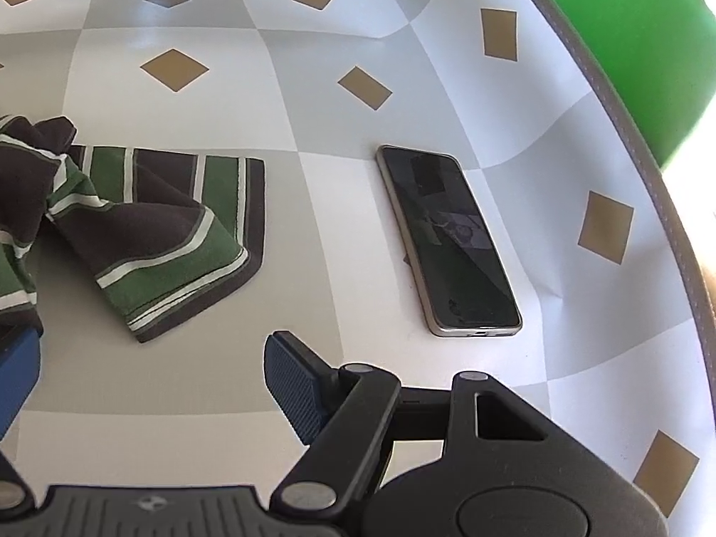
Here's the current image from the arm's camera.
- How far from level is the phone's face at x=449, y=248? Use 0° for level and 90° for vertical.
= 3 degrees
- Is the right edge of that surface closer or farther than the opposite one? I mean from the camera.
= farther
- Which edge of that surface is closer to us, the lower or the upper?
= the lower edge
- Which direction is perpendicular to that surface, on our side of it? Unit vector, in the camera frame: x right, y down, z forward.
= x=0.35, y=-0.57, z=-0.74
